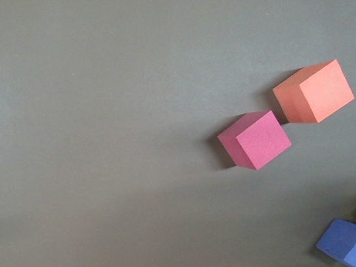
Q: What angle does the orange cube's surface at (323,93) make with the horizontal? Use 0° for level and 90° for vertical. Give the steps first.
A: Normal (right, down, forward): x=0.29, y=0.01, z=-0.96
Up: x=0.30, y=0.03, z=-0.95
Result: 1°.
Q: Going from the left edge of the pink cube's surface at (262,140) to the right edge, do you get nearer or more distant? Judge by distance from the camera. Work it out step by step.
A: Normal (right, down, forward): x=0.29, y=0.03, z=-0.96
Result: More distant.
